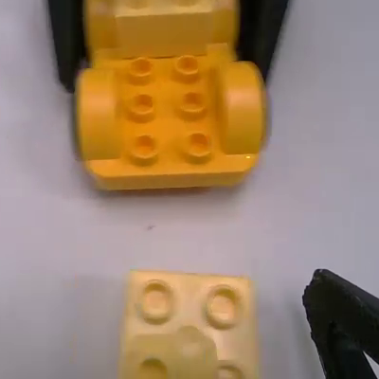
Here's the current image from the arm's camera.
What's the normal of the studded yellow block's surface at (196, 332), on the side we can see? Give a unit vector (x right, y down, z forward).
(0.14, -0.50, -0.86)
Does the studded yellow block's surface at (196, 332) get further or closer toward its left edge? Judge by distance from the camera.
closer
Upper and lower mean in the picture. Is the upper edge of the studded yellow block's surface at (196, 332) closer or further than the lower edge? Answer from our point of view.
further
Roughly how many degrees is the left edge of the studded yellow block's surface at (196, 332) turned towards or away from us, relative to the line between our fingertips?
towards by 1 degree
